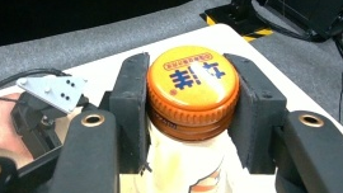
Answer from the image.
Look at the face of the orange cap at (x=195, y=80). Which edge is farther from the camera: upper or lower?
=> Upper.
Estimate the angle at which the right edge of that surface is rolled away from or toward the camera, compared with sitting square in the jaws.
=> 1° toward.
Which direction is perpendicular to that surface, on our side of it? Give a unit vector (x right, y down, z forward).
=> [0.02, -0.71, -0.70]
